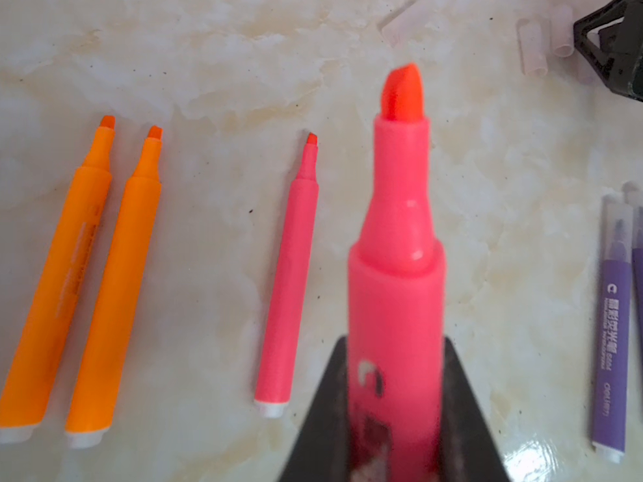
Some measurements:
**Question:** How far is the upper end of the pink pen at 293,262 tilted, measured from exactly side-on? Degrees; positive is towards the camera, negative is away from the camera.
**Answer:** -5

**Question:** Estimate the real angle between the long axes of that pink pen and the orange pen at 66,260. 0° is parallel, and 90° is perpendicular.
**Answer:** 3°

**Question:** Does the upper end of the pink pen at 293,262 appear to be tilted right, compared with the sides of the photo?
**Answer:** Yes

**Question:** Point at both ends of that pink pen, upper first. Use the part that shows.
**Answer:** 313,134 and 268,417

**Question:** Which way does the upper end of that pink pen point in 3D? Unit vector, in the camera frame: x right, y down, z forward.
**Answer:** x=0.13, y=-0.98, z=0.13

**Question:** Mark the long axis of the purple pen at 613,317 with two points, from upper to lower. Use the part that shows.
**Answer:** 618,196 and 607,459

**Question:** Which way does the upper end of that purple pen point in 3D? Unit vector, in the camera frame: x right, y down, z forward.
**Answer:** x=0.34, y=-0.92, z=0.19

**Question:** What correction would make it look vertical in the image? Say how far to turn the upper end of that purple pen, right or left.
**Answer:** Turn it 2° left

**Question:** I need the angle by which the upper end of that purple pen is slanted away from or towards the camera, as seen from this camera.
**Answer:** 13° away from the camera

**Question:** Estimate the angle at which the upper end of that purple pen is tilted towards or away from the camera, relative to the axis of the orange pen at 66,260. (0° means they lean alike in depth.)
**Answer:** 11° away from the camera

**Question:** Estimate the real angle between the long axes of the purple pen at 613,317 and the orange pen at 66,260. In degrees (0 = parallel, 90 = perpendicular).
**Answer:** 15°

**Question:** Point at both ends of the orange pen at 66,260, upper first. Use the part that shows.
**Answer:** 110,115 and 11,442

